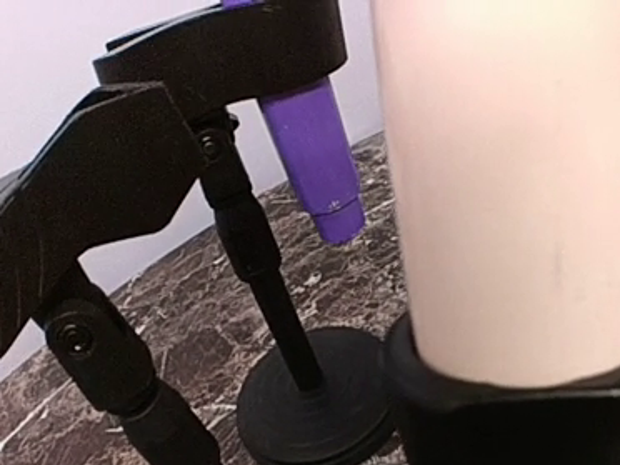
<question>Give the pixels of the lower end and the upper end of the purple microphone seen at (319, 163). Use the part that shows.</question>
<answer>(348, 239) and (290, 86)</answer>
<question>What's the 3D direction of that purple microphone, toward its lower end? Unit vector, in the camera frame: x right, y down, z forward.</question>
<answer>x=0.36, y=0.76, z=0.54</answer>
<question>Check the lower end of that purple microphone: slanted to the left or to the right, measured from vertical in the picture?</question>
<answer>right</answer>
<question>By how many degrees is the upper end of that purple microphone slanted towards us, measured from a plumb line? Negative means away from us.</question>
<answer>2</answer>
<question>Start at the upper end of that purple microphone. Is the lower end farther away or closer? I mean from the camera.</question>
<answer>farther away</answer>
